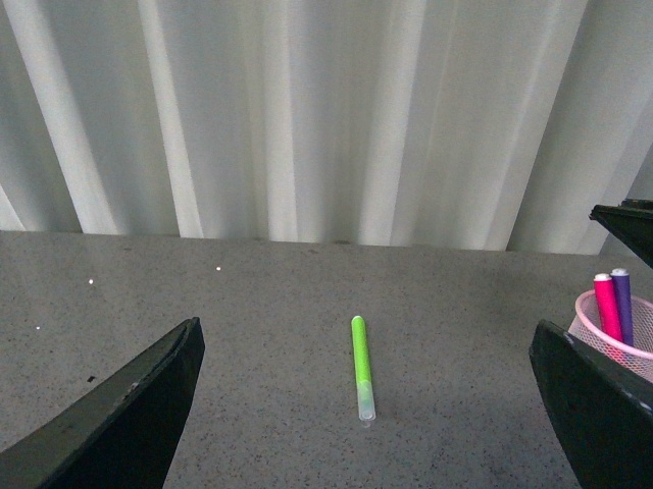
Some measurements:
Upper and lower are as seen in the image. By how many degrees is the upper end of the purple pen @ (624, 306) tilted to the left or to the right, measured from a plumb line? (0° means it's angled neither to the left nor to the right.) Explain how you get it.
Ends: upper (619, 268); lower (628, 345)
Axis, lower to upper (right, down, forward): (-0.18, -0.98, -0.08)
Up: (0.04, -0.86, -0.50)
Result: To the left by 27 degrees
